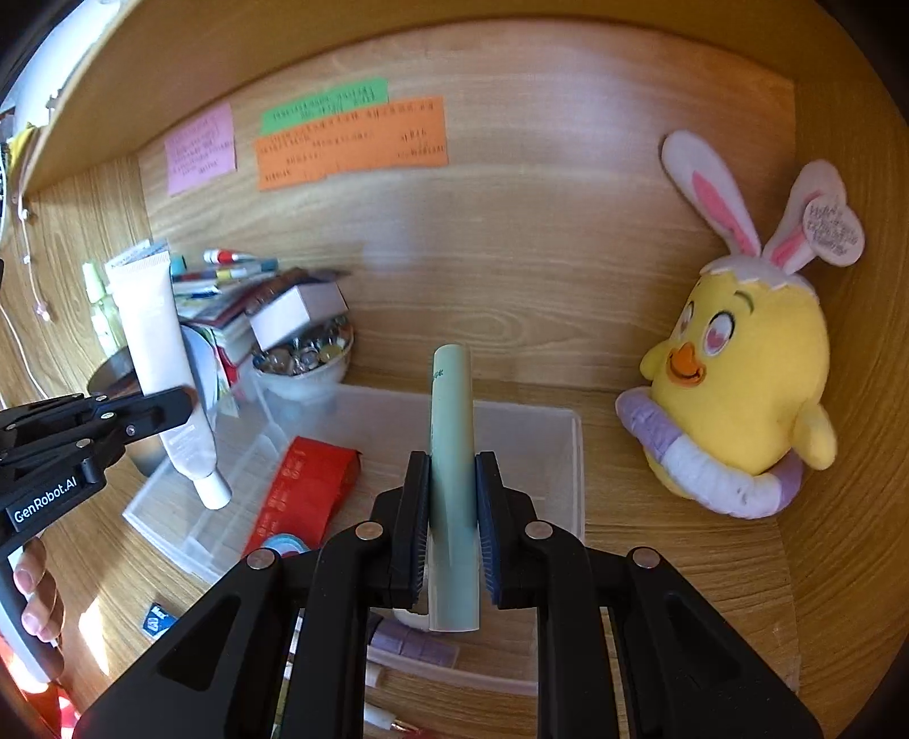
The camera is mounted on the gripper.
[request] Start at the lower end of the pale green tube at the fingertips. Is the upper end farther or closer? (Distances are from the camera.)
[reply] Farther.
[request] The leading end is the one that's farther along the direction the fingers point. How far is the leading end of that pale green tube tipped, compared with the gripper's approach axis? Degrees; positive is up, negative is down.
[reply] 42
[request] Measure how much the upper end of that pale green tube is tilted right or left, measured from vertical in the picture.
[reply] 1 degree left.
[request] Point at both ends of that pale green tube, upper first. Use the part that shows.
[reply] (451, 344) and (454, 631)
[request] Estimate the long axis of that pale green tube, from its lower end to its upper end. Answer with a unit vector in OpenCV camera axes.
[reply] x=-0.01, y=-0.83, z=0.56
